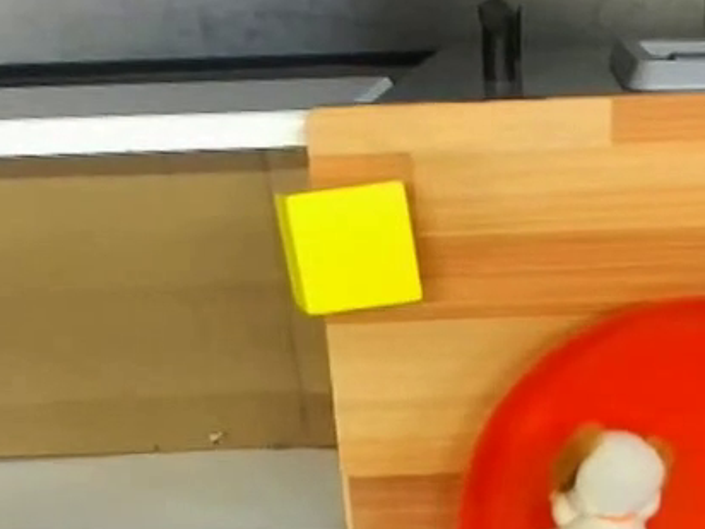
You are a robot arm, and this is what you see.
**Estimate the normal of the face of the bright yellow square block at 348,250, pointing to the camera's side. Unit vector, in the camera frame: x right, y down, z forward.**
[-0.10, 0.20, -0.97]

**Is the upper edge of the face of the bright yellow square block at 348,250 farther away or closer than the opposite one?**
closer

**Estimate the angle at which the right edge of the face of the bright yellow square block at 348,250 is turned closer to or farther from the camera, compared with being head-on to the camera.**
6 degrees closer

